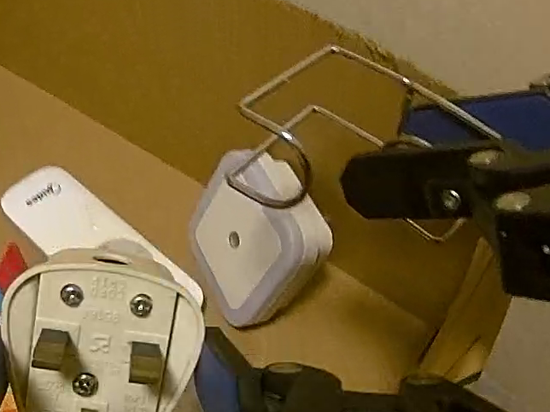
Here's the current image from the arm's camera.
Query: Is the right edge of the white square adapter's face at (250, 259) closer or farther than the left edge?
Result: Closer
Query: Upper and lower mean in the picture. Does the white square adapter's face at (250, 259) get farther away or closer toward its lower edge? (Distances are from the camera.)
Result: Farther away
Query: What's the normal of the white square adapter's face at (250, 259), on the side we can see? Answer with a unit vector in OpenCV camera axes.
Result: x=-0.35, y=0.32, z=-0.88
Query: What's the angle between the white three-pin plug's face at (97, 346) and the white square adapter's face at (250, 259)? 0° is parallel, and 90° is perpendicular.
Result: 41°
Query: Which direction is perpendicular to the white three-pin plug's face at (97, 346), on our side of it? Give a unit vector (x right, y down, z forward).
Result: x=0.21, y=-0.10, z=-0.97
